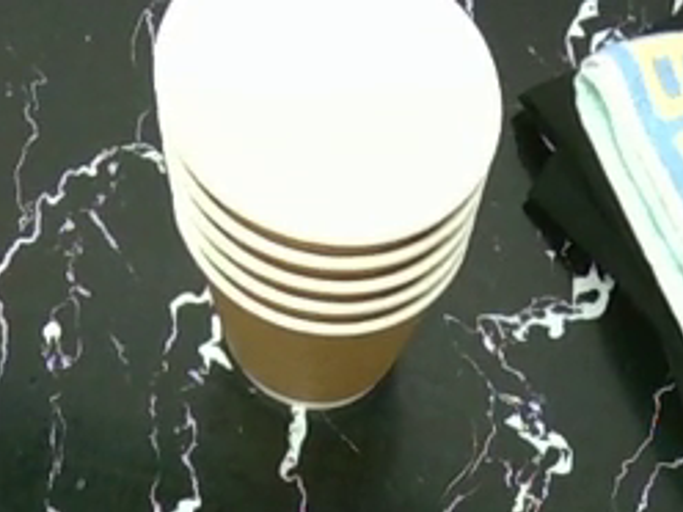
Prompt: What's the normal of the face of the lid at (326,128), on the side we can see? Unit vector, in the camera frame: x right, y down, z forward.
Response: x=0.08, y=-0.50, z=-0.87

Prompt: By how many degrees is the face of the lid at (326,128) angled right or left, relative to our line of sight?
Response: 5 degrees right

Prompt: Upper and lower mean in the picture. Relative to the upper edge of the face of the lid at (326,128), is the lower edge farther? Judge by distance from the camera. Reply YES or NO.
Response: NO

